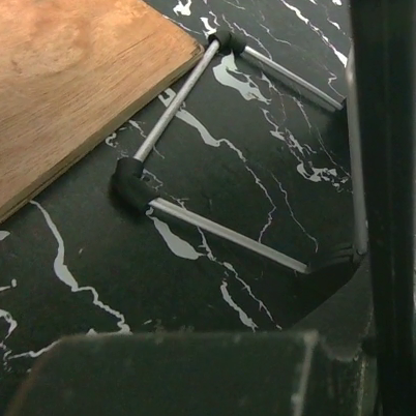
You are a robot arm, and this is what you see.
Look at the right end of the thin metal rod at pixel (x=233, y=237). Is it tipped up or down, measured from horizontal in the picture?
down
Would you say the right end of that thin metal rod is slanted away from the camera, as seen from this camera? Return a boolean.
true
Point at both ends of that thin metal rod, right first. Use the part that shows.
(x=308, y=270) and (x=151, y=199)
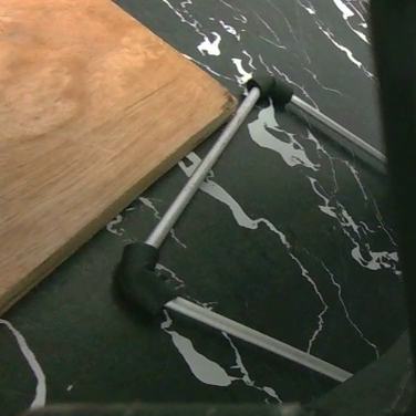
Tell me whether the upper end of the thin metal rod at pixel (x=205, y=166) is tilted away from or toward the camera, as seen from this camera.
away
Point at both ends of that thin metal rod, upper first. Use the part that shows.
(x=258, y=89) and (x=151, y=245)
